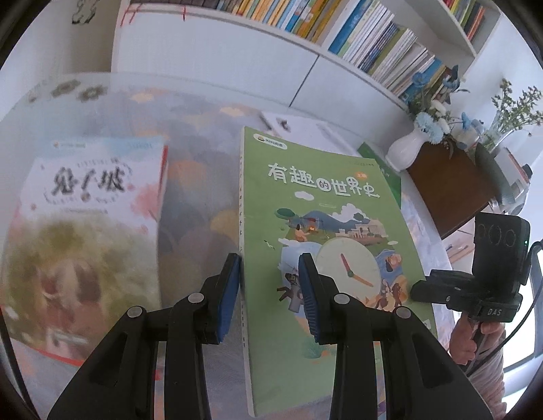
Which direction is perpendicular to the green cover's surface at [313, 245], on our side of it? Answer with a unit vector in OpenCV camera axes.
(0.35, -0.54, -0.77)
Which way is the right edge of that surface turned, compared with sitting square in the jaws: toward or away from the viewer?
Away from the viewer
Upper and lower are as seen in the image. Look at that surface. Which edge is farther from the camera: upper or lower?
The upper edge
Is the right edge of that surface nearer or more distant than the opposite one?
More distant
